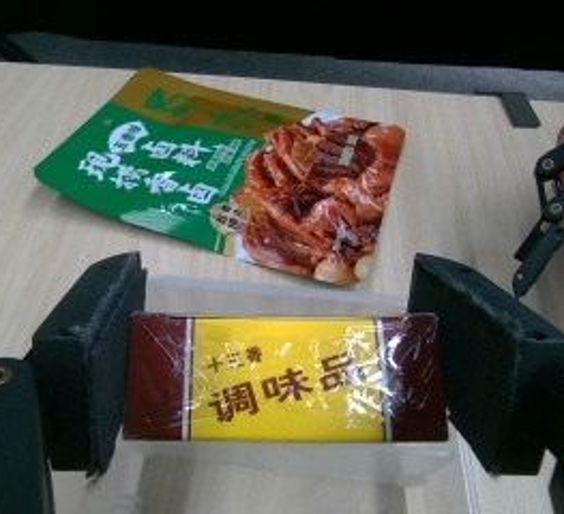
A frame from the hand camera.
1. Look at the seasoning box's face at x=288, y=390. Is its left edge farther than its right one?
Nope.
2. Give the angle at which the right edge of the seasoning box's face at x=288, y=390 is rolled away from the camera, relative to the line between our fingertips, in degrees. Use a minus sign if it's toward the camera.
2
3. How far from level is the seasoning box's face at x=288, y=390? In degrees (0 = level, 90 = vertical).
26°.
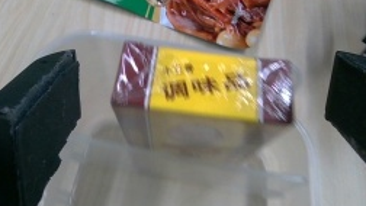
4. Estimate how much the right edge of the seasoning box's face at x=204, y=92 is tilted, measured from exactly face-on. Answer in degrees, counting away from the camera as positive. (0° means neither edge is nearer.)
5
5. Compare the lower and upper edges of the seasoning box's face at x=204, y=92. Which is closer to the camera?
Lower.
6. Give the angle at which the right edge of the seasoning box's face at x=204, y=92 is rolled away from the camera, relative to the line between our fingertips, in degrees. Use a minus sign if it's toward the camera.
0
